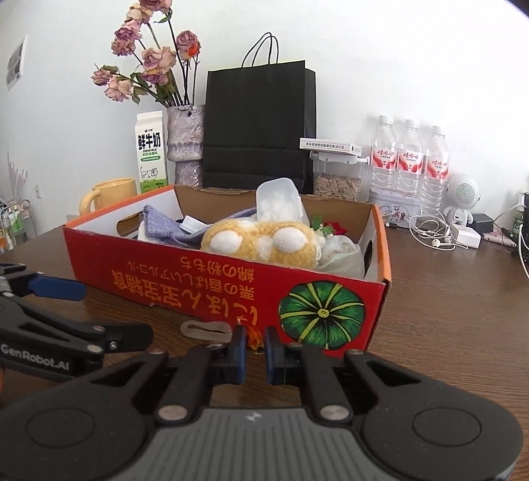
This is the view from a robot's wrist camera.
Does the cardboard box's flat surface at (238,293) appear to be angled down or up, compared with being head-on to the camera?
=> Down
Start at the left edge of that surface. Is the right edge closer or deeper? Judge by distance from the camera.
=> Closer
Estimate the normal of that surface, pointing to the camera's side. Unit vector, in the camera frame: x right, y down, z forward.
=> (-0.33, 0.38, -0.87)
